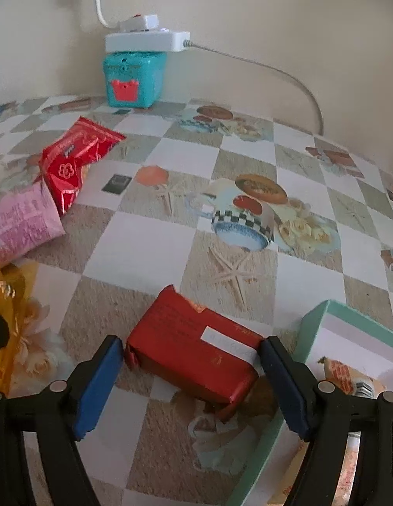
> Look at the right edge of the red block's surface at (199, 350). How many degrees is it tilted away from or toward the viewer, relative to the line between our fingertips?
Away from the viewer by 9°
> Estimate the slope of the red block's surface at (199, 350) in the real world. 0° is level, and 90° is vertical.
7°
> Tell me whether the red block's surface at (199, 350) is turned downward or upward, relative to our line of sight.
Upward
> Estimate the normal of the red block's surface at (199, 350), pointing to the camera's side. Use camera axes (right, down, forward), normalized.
(0.17, -0.63, -0.76)
